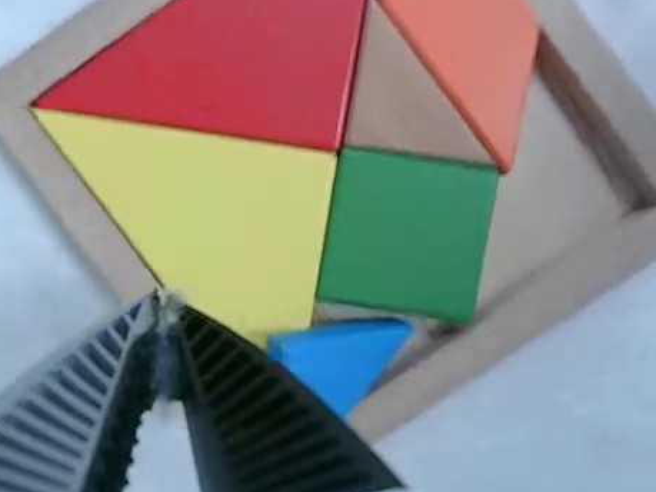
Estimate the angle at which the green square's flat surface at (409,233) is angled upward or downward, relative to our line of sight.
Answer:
down by 8°
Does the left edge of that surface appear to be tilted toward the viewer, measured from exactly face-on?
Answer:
yes
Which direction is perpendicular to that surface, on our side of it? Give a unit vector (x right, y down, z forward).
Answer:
[0.19, 0.16, -0.97]
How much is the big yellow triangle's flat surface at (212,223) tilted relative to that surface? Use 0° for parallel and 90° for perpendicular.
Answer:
1°
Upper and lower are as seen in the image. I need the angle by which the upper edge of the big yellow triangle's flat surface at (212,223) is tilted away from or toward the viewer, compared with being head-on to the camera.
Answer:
toward by 7°
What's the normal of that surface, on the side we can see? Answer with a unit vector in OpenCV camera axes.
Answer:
[0.17, 0.15, -0.97]
